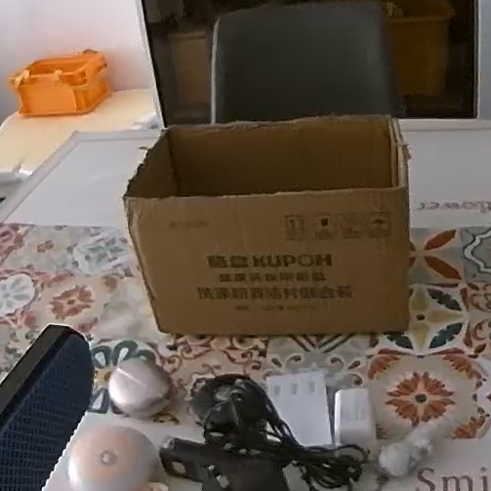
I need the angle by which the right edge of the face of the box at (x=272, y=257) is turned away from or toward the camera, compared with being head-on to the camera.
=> toward by 10 degrees
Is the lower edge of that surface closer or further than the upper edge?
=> further
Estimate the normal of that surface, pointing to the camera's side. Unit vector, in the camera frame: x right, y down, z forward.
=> (-0.17, 0.58, -0.79)
